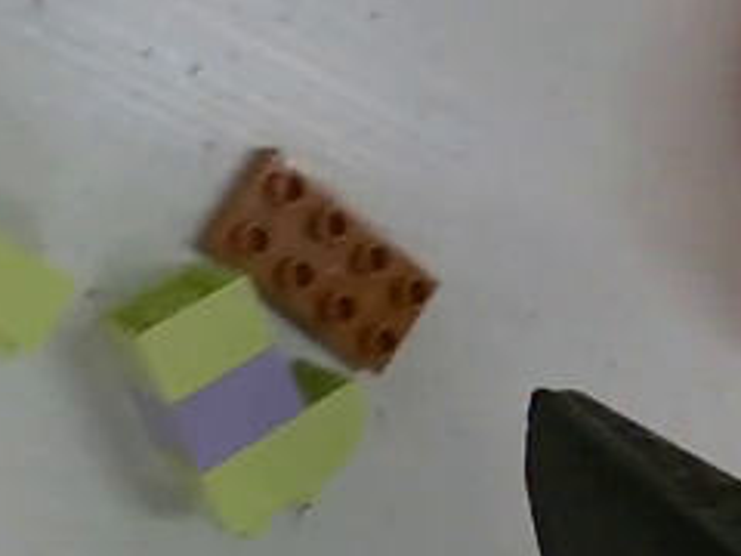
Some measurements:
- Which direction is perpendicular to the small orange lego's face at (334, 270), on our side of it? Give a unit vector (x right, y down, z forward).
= x=0.50, y=0.10, z=-0.86
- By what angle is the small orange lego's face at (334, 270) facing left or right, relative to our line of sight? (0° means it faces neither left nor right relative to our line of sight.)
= right by 29°
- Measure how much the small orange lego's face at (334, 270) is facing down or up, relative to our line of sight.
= down by 6°
